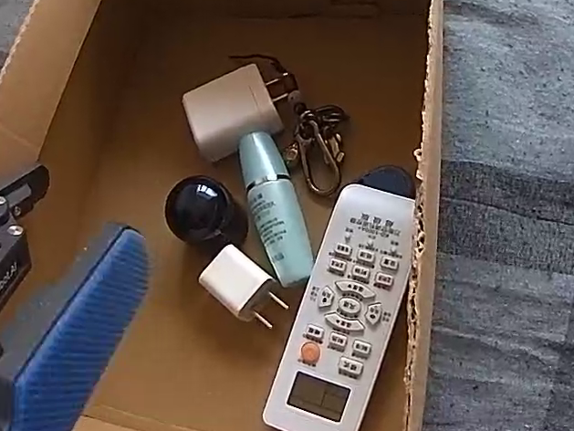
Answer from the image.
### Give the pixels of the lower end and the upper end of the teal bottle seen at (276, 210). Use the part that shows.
(301, 286) and (252, 134)

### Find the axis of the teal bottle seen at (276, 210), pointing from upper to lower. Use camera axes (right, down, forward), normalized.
(0.29, 0.90, -0.33)

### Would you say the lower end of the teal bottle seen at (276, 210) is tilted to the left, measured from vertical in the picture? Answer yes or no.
no

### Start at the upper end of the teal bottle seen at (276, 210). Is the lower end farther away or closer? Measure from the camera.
closer

